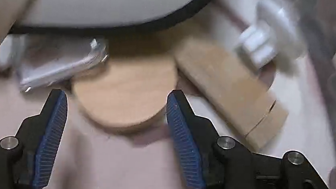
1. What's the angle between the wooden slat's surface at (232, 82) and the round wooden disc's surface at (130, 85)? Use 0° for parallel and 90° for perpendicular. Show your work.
Normal (right, down, forward): x=0.13, y=-0.50, z=-0.85
Other normal: x=0.06, y=-0.36, z=-0.93
Result: 11°.
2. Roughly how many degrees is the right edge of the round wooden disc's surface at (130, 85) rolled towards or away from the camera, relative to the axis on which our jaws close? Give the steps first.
Normal (right, down, forward): x=0.06, y=-0.36, z=-0.93
Line between the fingertips: x=0.98, y=-0.02, z=0.20
Result: Towards the camera by 7°.
